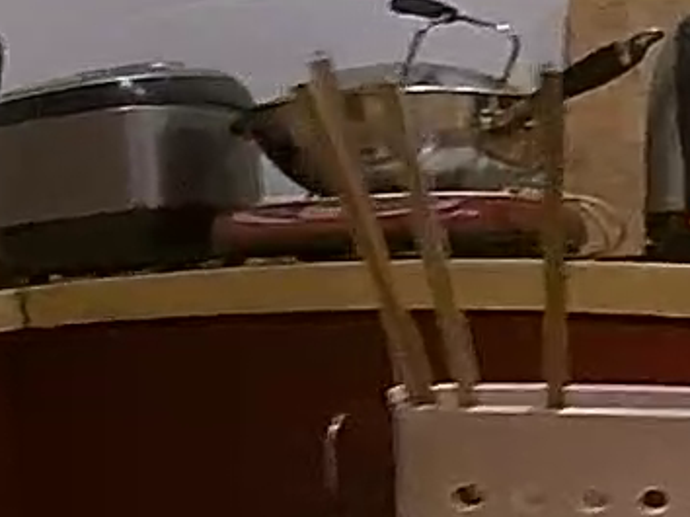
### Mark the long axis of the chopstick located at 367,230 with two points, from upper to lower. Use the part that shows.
309,58 and 422,404

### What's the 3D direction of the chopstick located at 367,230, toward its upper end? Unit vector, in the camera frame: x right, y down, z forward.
x=-0.30, y=-0.94, z=-0.17

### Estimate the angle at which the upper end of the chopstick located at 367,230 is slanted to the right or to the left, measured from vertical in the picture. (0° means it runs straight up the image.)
18° left

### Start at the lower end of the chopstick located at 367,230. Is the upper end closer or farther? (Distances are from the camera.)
closer

